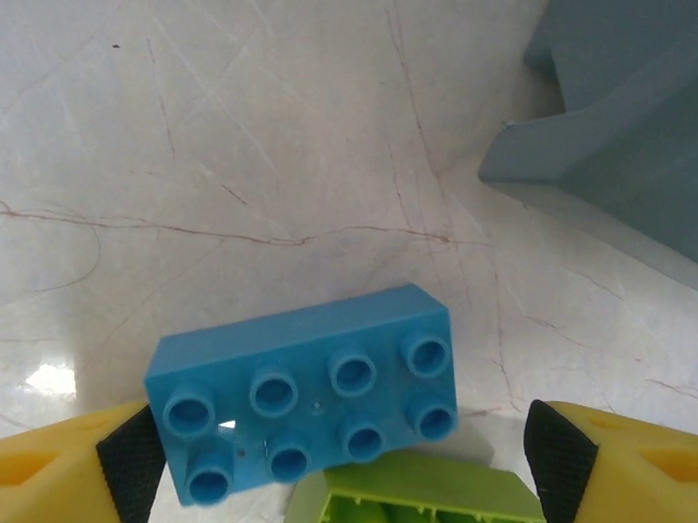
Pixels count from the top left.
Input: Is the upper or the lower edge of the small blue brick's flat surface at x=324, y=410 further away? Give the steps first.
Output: Normal (right, down, forward): x=0.22, y=0.18, z=-0.96
Result: lower
